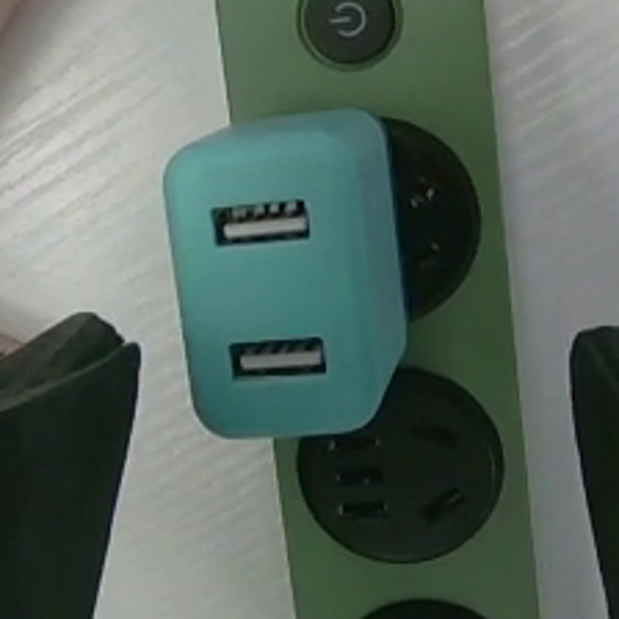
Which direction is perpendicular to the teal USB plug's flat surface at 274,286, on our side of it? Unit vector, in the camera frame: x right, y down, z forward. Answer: x=-0.06, y=0.23, z=-0.97
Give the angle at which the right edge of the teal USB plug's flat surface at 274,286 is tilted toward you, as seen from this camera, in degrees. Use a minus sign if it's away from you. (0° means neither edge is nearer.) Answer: 5
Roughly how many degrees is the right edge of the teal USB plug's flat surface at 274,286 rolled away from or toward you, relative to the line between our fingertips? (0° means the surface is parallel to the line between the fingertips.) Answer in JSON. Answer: {"direction": "none", "degrees": 0}
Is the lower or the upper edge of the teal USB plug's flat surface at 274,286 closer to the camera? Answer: upper
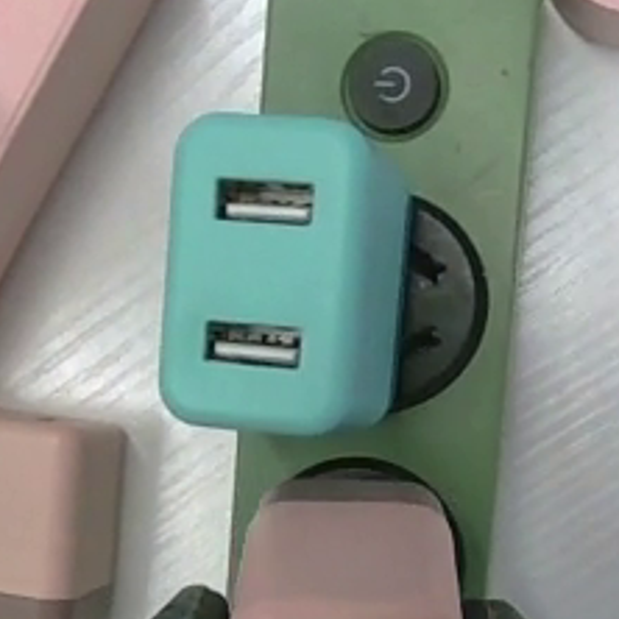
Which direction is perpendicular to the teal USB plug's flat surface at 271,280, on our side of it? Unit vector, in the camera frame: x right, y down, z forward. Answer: x=-0.19, y=-0.06, z=-0.98
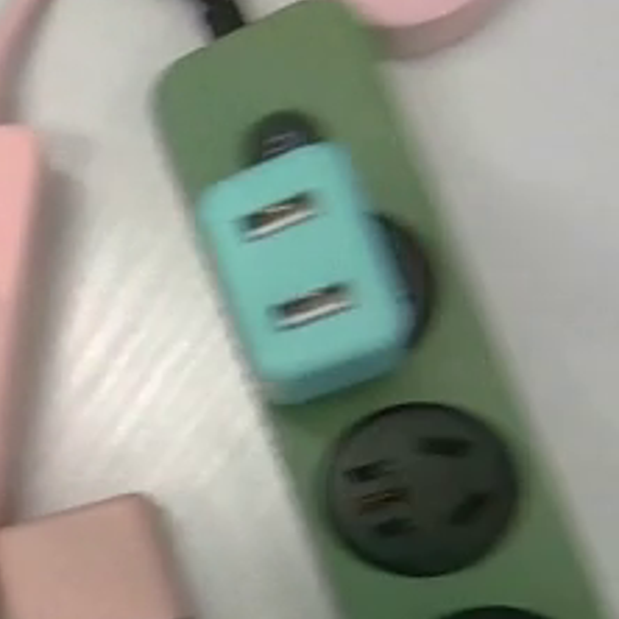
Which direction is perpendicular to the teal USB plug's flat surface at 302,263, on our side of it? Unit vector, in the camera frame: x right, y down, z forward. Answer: x=-0.01, y=-0.20, z=-0.98
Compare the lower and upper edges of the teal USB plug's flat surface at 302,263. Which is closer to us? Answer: lower
